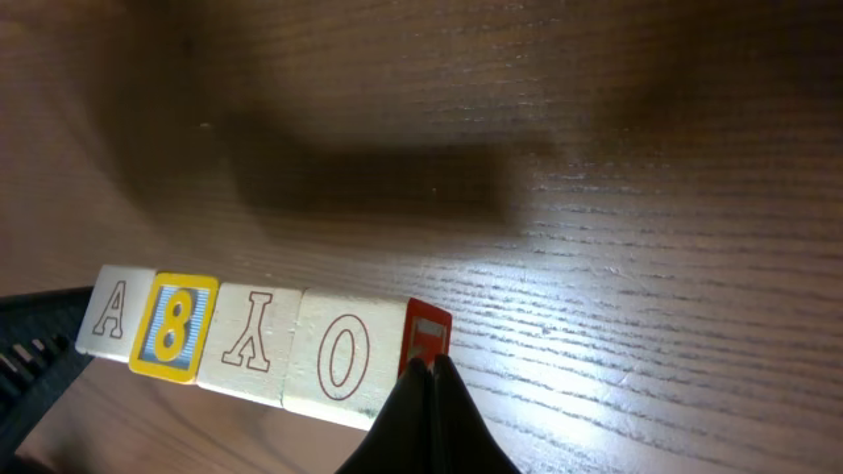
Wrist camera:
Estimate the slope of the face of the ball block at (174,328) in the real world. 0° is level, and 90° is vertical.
36 degrees
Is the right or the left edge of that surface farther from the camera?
the left edge
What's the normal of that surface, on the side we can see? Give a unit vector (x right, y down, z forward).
x=-0.35, y=-0.33, z=-0.88
